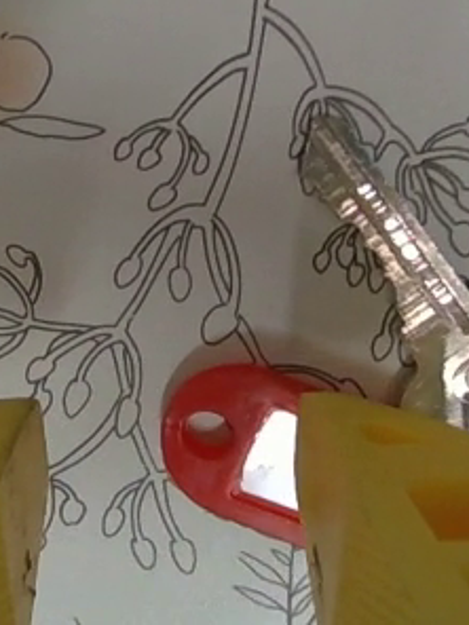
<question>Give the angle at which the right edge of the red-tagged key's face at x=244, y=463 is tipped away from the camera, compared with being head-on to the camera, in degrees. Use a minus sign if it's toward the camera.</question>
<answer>-3</answer>
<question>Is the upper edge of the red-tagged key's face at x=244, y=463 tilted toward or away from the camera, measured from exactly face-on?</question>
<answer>toward the camera</answer>
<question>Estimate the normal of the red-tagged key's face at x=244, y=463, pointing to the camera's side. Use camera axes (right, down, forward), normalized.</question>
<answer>x=-0.05, y=0.39, z=-0.92</answer>
